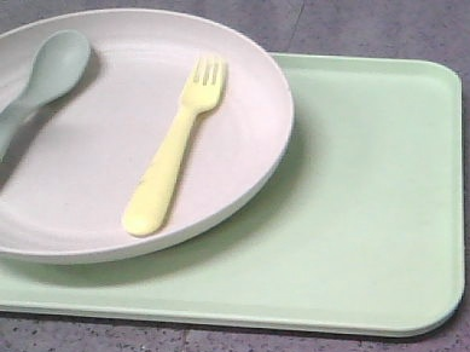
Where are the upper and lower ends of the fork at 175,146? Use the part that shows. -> 216,55 and 135,235
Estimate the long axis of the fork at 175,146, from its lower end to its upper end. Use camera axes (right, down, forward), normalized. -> x=0.21, y=-0.63, z=0.75
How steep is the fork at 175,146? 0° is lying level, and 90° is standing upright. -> 1 degree
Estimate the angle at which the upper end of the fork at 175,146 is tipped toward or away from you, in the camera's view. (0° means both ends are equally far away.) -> away by 50 degrees
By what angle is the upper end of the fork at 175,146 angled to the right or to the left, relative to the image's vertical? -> right by 24 degrees
